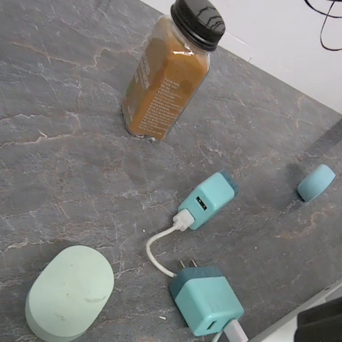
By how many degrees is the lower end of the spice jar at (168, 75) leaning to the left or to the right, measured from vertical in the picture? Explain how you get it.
Ends: lower (134, 135); upper (210, 2)
Result: Left by 29°.

